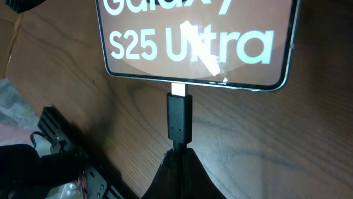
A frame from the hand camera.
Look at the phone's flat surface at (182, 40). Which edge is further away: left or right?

left

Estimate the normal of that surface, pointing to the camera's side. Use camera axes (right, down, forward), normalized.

[-0.40, 0.32, -0.86]

